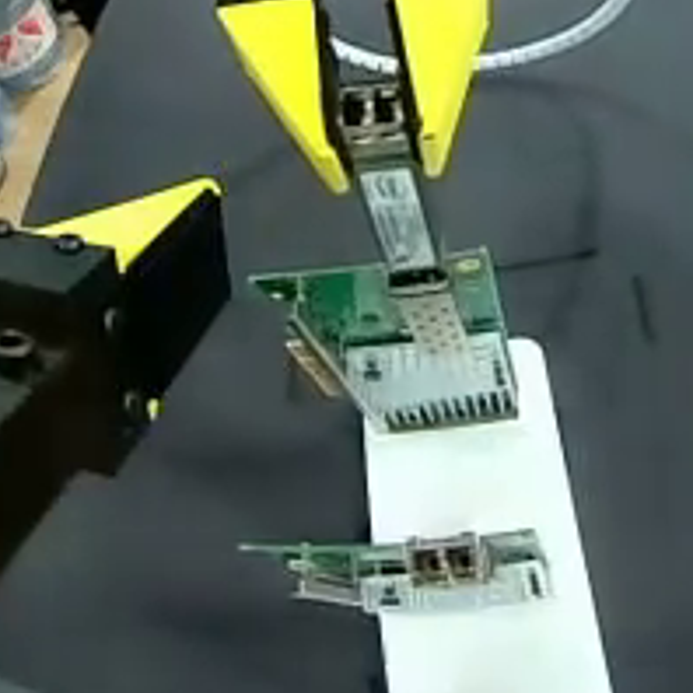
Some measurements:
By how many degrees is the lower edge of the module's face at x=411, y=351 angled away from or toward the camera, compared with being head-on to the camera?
66 degrees away from the camera
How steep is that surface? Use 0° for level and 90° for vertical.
89 degrees
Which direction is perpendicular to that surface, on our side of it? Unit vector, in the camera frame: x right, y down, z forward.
[0.02, 0.91, -0.42]
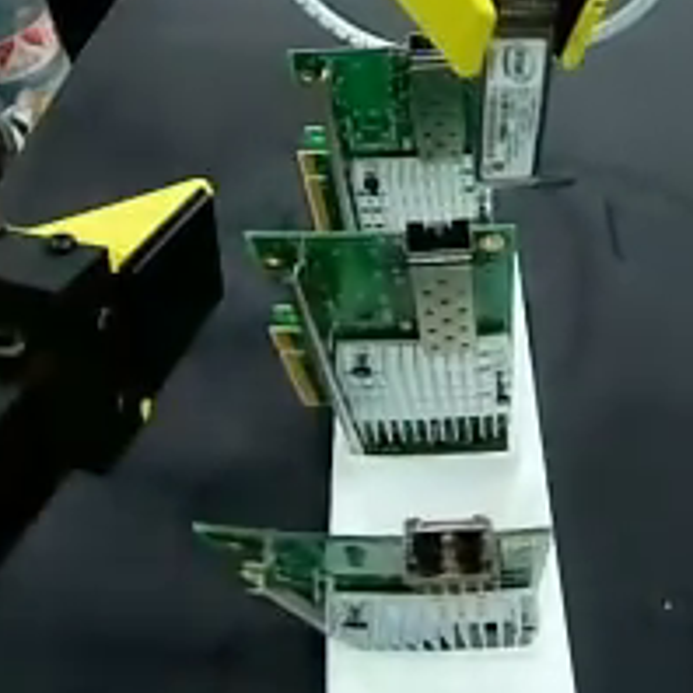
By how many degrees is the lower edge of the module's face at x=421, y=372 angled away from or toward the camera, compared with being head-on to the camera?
63 degrees away from the camera
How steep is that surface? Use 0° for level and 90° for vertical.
89 degrees
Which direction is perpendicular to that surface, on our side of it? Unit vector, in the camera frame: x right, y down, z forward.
[-0.06, 0.87, -0.49]
